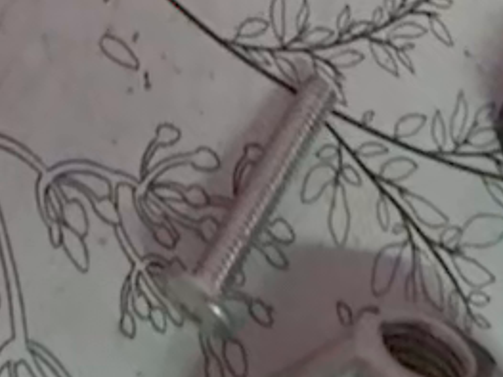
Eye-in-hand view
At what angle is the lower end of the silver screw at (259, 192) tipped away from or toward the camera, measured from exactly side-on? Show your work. Ends: lower (191, 324); upper (322, 69)
Axis, upper to lower (right, down, forward): x=-0.50, y=0.80, z=-0.33
Result: 20° toward.
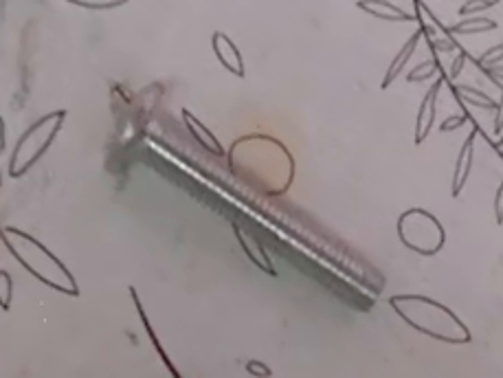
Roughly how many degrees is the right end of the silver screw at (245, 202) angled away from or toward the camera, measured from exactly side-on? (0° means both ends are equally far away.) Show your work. Ends: right (380, 295); left (102, 103)
Axis, left to right (right, down, forward): x=0.84, y=0.54, z=0.00
Result: 0°.
